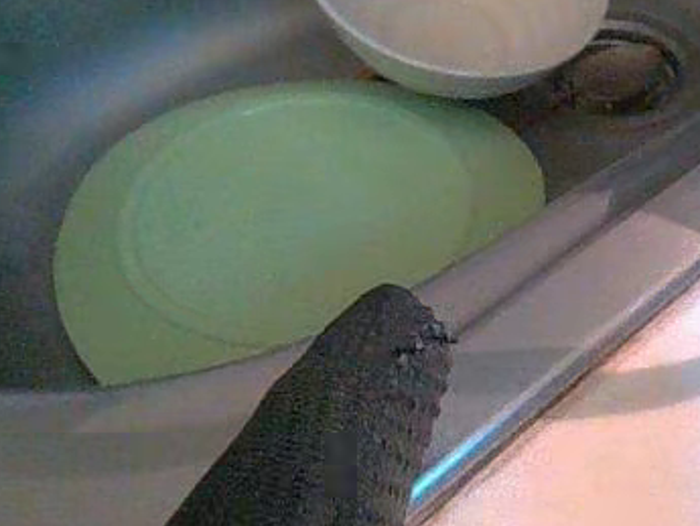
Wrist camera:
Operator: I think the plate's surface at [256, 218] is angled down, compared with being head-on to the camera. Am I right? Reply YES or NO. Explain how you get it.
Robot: Normal (right, down, forward): x=-0.16, y=-0.60, z=-0.78
Result: NO
